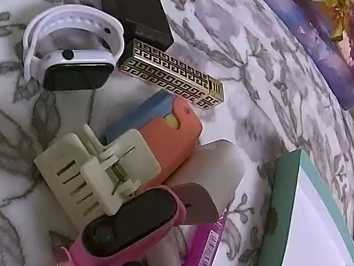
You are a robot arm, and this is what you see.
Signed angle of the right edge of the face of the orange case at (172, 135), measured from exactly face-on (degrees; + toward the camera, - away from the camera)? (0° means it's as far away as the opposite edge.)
-39
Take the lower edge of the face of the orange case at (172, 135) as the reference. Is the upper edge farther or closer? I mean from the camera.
Farther
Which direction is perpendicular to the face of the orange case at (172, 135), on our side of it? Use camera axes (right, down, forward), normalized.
[0.59, -0.37, -0.72]
